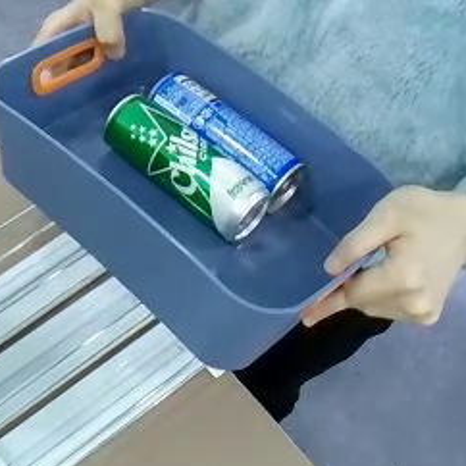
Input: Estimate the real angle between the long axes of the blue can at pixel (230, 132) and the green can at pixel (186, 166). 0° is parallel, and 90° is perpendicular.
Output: 2 deg
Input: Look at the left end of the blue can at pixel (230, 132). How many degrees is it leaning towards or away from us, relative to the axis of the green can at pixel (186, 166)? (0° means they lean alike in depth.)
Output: away by 2 deg
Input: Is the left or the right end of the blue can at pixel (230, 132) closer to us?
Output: right
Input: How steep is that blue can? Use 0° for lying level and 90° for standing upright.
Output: 2 deg
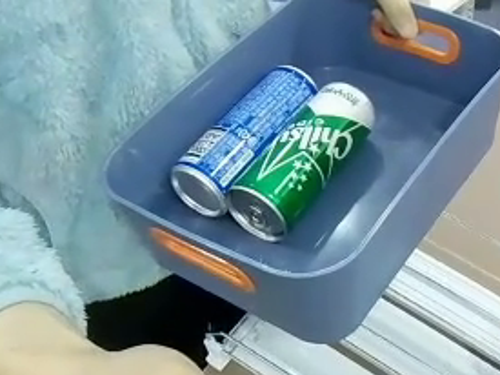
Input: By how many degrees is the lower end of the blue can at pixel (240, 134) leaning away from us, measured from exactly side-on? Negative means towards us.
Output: -32
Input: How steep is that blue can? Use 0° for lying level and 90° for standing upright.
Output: 1 deg
